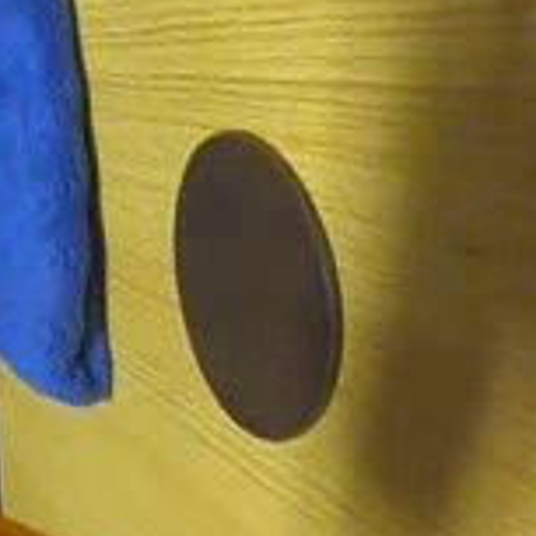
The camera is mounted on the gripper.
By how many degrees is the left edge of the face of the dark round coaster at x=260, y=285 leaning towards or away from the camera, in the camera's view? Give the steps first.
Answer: Normal (right, down, forward): x=-0.81, y=0.22, z=-0.54
Result: 57 deg away from the camera
